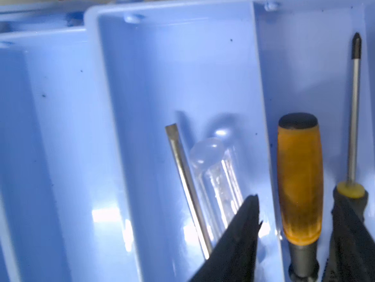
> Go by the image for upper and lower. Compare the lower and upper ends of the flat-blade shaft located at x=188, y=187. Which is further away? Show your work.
Ends: upper x=170, y=125; lower x=209, y=257
Axis, lower to upper (right, down, forward): [-0.31, -0.93, -0.18]
Result: The lower end
